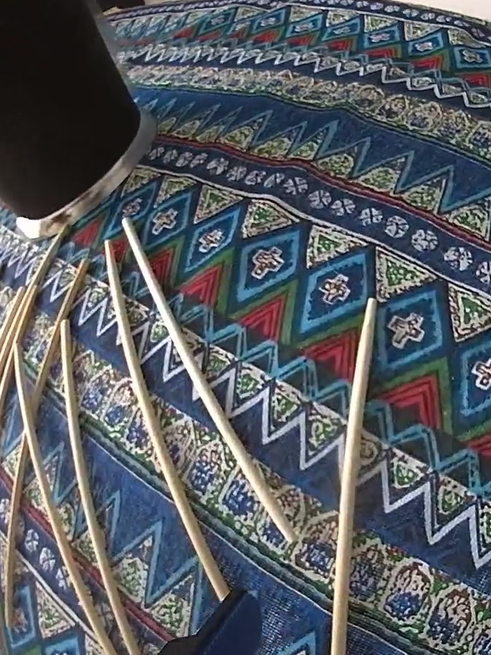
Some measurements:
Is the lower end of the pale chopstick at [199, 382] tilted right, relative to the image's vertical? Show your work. Ends: lower [294, 540]; upper [124, 217]
Result: yep
